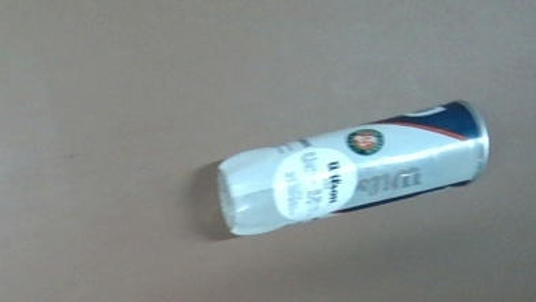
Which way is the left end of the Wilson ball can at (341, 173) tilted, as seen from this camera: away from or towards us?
Towards.
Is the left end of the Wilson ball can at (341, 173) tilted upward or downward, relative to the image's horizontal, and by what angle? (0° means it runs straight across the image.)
Down by 15 degrees.
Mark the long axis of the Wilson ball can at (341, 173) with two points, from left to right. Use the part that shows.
(221, 205) and (488, 134)
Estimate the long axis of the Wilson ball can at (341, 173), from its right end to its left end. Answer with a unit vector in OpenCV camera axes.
x=-0.94, y=0.22, z=-0.25
